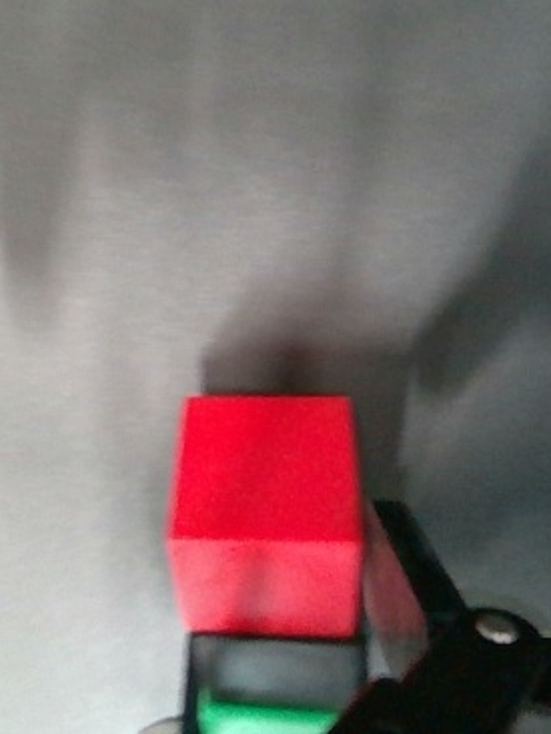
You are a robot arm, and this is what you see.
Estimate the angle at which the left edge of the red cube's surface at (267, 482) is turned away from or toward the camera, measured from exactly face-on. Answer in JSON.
{"direction": "away", "degrees": 4}

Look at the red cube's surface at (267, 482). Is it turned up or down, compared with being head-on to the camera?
Up.

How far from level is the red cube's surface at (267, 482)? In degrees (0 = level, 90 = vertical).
84°.

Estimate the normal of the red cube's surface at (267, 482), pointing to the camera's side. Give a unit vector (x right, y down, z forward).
x=-0.05, y=-0.69, z=-0.72

